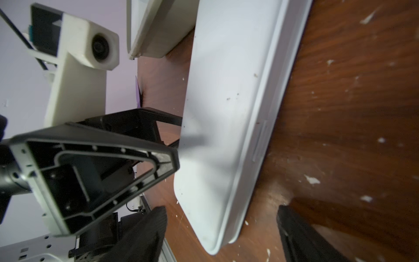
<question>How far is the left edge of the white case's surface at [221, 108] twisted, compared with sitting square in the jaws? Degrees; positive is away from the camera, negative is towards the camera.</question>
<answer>52</answer>
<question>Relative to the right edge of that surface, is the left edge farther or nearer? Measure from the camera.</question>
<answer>farther</answer>
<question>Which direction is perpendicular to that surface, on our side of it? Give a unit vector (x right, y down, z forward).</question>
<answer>x=-0.81, y=0.03, z=-0.58</answer>
